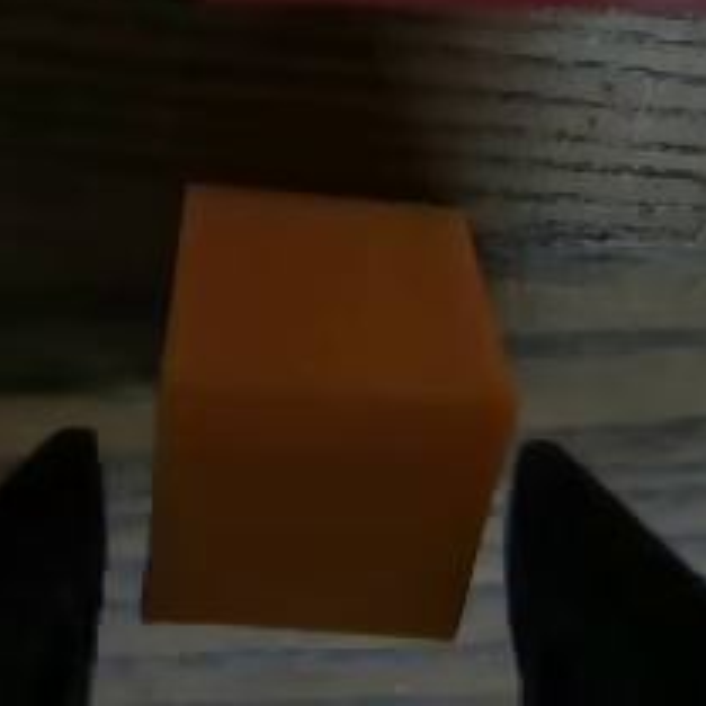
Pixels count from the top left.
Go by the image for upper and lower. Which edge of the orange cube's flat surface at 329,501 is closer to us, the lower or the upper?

the upper edge

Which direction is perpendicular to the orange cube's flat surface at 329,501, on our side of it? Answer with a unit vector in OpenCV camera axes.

x=0.06, y=0.57, z=-0.82

